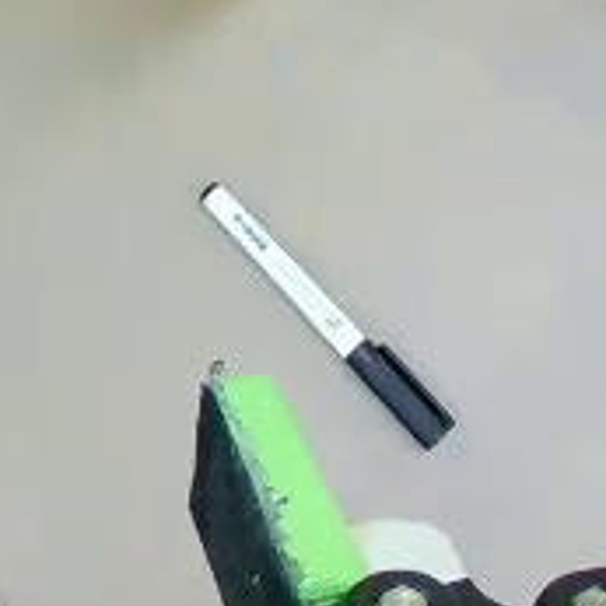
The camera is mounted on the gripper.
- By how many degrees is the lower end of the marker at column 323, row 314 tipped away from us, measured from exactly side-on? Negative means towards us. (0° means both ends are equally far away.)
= -8
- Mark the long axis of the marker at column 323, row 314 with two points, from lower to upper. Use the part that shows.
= column 441, row 437 and column 203, row 192
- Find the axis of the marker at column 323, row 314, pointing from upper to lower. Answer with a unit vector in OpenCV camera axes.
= (0.70, 0.70, -0.16)
